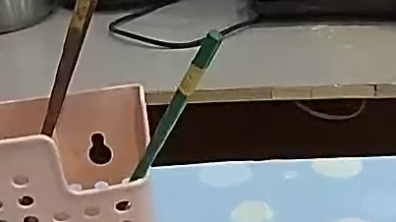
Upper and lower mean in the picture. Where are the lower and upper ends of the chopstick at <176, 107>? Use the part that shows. <134, 182> and <217, 31>
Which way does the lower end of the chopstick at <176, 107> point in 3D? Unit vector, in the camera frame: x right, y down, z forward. x=-0.40, y=0.68, z=0.62
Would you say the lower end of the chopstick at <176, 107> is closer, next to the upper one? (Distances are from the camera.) No
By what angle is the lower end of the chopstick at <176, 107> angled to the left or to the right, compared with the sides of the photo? Left by 29°
